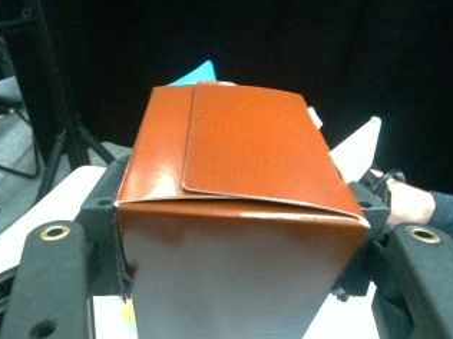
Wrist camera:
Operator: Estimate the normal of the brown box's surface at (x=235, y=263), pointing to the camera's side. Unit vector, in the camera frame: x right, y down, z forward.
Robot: x=0.05, y=0.58, z=-0.81
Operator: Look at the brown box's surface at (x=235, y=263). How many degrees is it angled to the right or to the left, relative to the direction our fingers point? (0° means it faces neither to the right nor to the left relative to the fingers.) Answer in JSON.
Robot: {"direction": "left", "degrees": 2}
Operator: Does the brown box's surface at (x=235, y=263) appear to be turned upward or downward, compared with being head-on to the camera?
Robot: Down
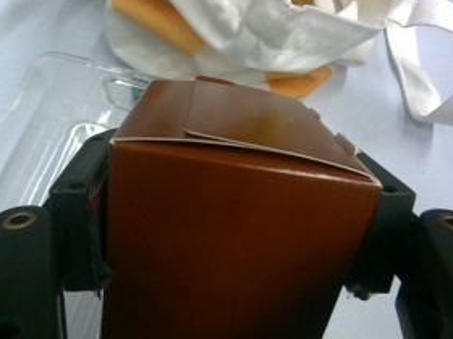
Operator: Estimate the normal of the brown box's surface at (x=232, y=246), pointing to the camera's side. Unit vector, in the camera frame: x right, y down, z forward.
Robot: x=0.06, y=0.38, z=-0.92
